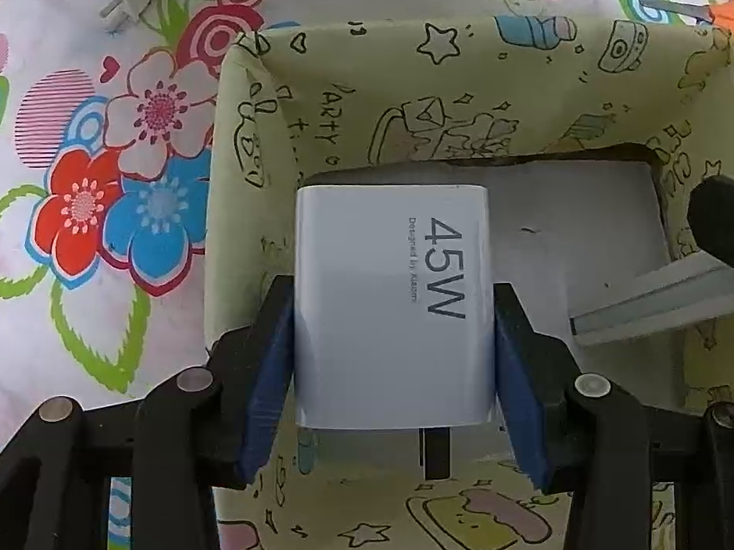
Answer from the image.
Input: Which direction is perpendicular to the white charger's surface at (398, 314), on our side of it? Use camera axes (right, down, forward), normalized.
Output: (-0.01, -0.09, -1.00)
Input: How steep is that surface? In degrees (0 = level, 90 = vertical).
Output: 5 degrees
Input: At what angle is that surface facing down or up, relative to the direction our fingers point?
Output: 33 degrees up
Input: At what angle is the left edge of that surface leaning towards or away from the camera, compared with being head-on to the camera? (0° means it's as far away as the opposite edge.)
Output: 3 degrees towards
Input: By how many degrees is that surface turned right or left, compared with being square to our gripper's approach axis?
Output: 2 degrees right
